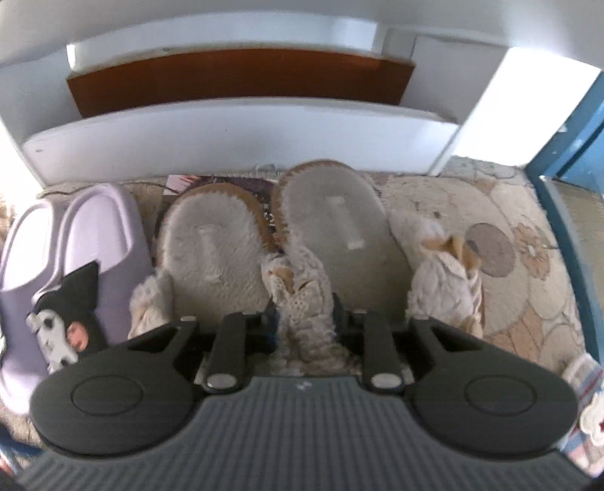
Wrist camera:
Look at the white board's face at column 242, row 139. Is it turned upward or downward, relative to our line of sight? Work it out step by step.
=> Normal (right, down, forward): x=0.12, y=0.89, z=-0.45
Result: Downward.
